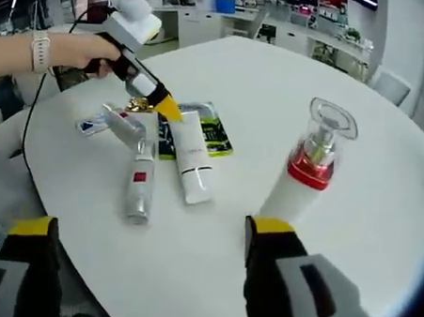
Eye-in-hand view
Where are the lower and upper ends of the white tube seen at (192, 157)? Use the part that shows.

(200, 202) and (183, 112)

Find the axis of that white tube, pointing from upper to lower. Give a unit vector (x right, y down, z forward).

[0.20, 0.69, -0.69]

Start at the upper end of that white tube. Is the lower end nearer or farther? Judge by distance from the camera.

Nearer.

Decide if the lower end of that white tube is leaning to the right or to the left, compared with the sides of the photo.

Right.

